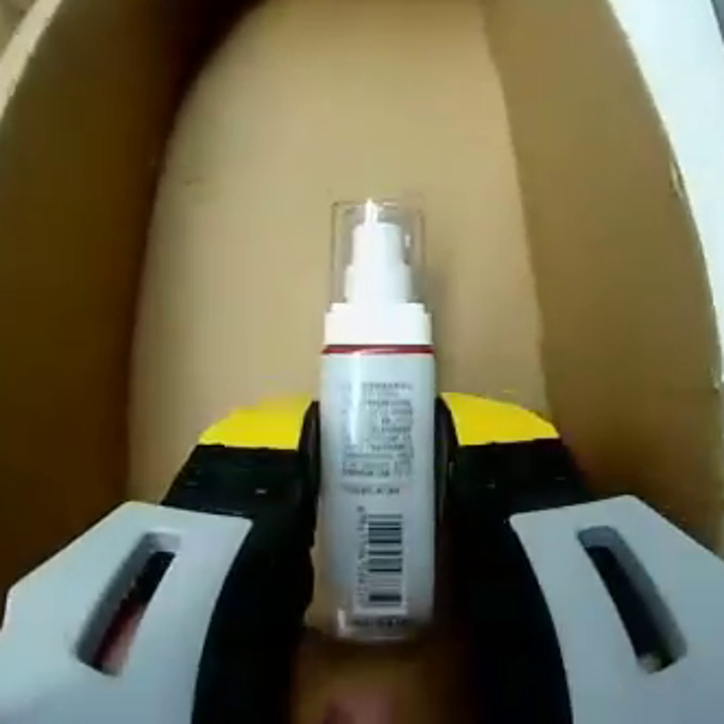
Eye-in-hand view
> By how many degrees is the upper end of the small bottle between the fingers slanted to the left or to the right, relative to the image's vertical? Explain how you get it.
Ends: upper <375, 201>; lower <381, 640>
Result: To the left by 1 degree
